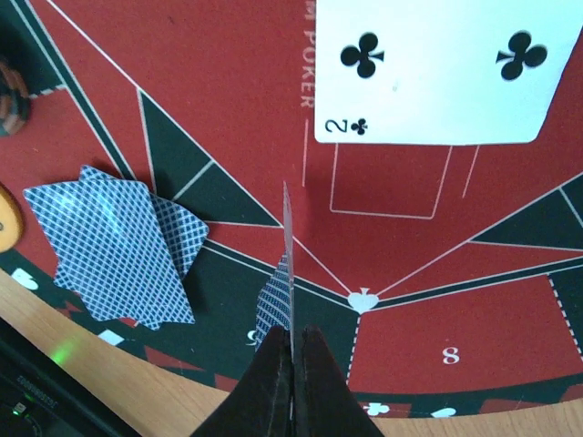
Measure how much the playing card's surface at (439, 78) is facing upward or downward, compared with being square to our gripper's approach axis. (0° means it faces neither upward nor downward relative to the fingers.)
down by 2°
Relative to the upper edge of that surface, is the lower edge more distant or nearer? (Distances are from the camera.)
more distant
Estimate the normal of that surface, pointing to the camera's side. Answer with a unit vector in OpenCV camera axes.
[-0.10, 0.50, -0.86]
